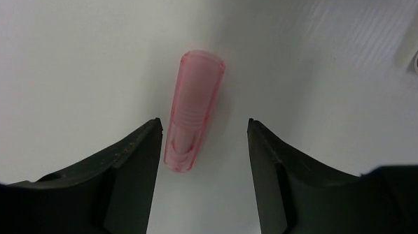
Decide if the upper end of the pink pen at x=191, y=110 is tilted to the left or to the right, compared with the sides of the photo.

to the right

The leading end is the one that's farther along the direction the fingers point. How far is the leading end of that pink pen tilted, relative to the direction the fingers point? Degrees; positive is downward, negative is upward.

-64

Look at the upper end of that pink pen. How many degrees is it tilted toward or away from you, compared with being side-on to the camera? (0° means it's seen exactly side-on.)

toward me by 30°

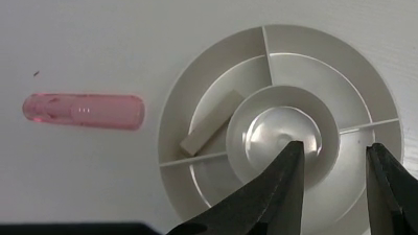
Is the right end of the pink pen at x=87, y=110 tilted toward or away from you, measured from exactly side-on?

toward me

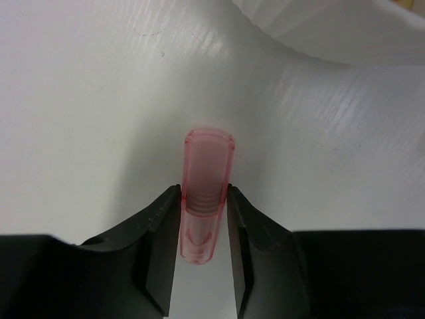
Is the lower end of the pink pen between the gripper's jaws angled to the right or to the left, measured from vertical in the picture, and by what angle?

to the left by 6°

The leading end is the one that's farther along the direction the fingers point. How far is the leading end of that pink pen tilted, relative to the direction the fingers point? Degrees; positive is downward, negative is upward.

-59

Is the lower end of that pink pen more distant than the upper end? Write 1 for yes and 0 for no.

1

